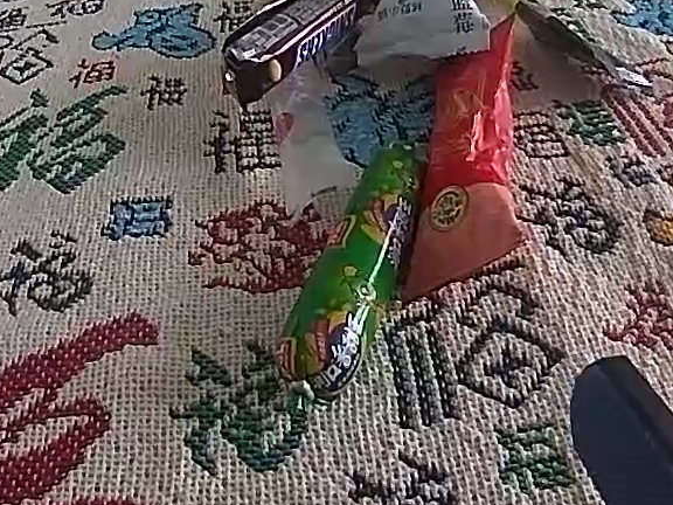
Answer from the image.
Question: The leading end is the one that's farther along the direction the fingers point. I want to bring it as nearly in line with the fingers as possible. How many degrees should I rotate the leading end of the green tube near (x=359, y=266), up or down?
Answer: turn it down by 27 degrees

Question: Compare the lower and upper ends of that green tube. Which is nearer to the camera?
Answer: the lower end

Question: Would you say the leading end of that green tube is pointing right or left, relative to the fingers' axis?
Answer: right

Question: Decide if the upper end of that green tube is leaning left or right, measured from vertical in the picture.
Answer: right

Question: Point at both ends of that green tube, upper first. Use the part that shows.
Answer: (x=410, y=137) and (x=305, y=393)

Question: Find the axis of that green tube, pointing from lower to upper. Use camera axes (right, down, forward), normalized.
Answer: (0.32, -0.71, 0.63)

